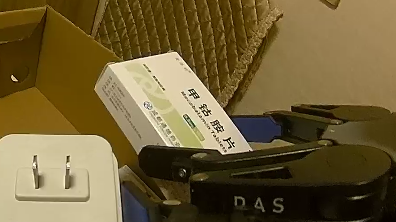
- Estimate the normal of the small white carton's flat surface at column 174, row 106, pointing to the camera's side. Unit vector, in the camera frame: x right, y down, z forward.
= [0.56, -0.59, -0.59]
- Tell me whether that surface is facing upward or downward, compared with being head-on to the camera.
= Up
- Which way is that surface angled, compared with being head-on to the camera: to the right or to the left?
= Right
